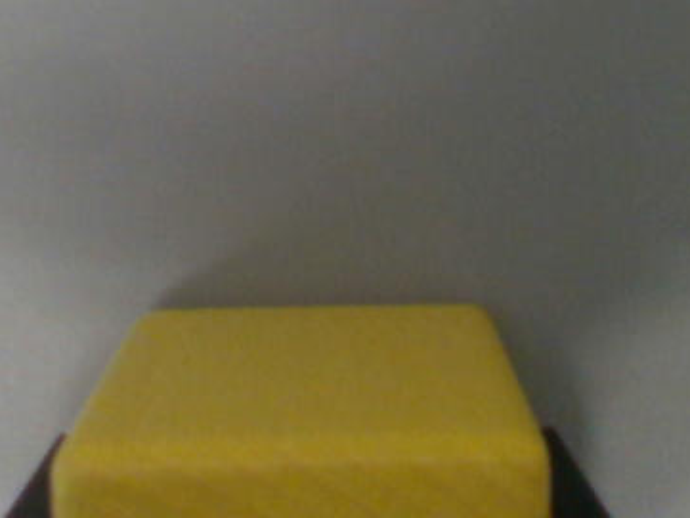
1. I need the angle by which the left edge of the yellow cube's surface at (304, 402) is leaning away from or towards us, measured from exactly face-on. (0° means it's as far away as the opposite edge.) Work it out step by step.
Normal (right, down, forward): [-0.01, -0.96, -0.28]
Result: 3° away.
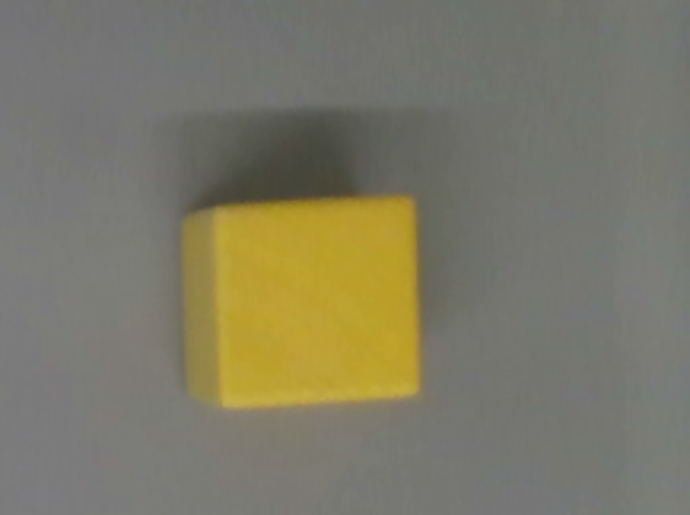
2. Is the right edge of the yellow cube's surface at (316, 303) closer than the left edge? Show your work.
Normal (right, down, forward): [0.24, -0.03, -0.97]
Result: No.
